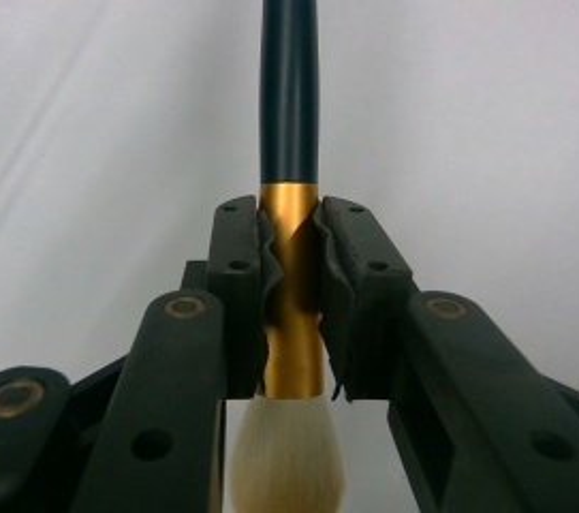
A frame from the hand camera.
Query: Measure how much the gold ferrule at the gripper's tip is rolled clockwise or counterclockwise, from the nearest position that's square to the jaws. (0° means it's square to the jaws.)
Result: clockwise by 1°
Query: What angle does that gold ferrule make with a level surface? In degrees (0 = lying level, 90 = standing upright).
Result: 1°
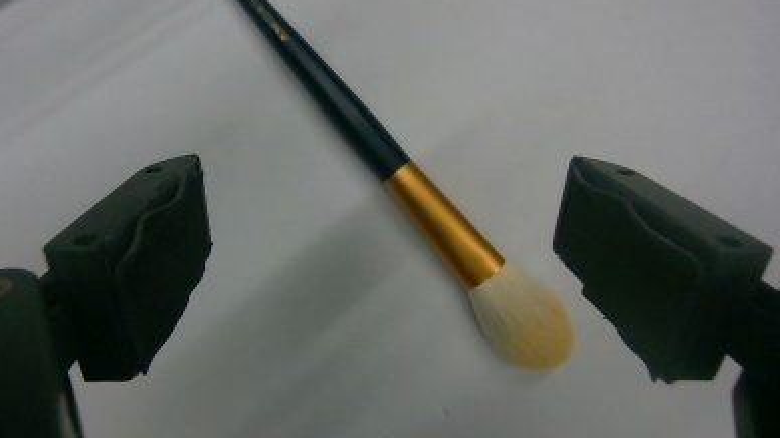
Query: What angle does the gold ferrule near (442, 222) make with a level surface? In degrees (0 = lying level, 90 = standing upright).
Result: 0°
